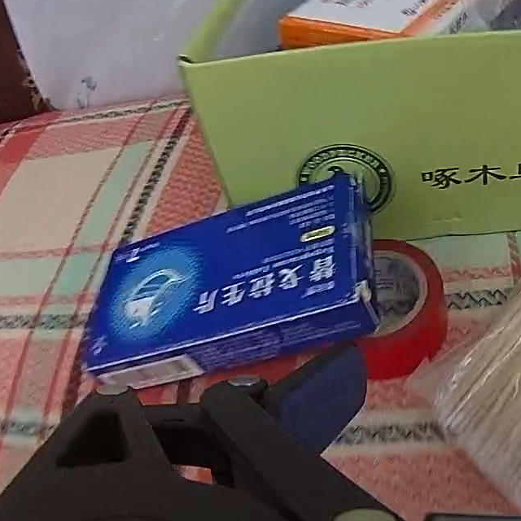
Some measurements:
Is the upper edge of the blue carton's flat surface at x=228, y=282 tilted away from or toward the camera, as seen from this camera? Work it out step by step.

Normal (right, down, forward): [-0.47, -0.59, -0.66]
Result: Away

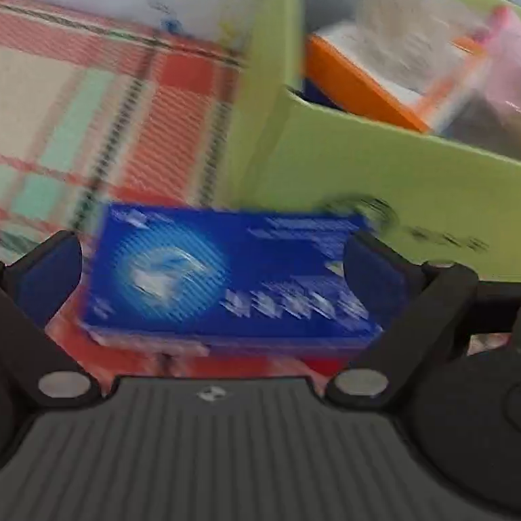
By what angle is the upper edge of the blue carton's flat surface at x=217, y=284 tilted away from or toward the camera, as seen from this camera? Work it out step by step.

Normal (right, down, forward): [0.10, -0.45, -0.89]
Result: Away by 24°

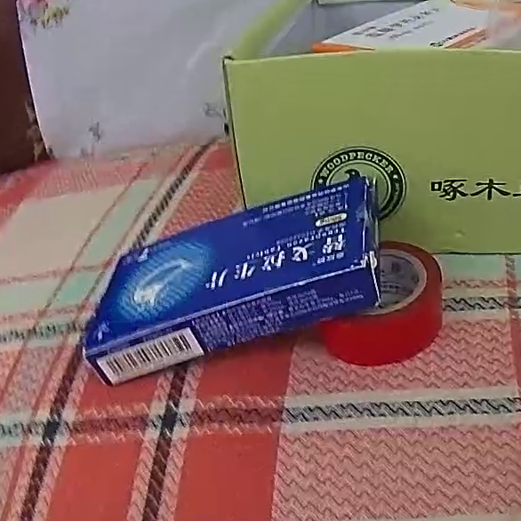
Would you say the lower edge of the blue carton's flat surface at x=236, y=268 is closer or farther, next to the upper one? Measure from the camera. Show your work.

Normal (right, down, forward): [-0.38, -0.75, -0.54]
Result: Closer

